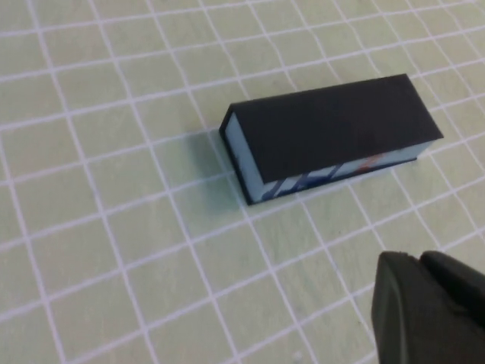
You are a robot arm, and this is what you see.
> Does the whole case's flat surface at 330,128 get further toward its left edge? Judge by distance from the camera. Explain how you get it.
Normal (right, down, forward): (0.26, -0.45, -0.86)
Result: no
